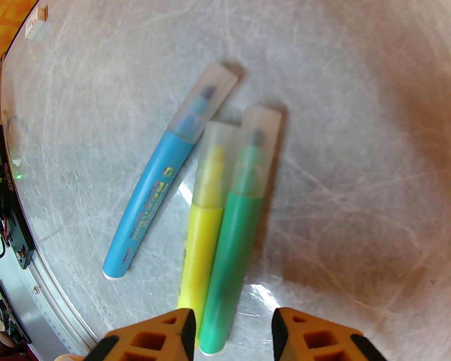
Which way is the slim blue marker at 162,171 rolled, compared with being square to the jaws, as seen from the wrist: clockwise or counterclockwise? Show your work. Ends: upper 226,68; lower 110,280
Axis, lower to upper (right, down, forward): x=0.53, y=-0.83, z=-0.17
Fingers: x=0.01, y=-0.41, z=0.91
Result: Clockwise
